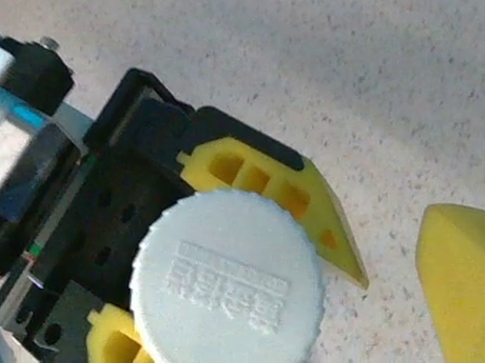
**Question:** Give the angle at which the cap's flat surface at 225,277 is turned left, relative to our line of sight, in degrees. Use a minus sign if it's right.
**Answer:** 0

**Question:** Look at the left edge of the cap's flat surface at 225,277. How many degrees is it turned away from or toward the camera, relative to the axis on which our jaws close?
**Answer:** 2° away

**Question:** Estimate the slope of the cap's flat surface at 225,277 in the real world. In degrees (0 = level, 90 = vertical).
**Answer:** 28°

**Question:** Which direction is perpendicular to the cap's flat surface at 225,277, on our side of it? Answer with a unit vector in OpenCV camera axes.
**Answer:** (0.03, -0.16, -0.99)

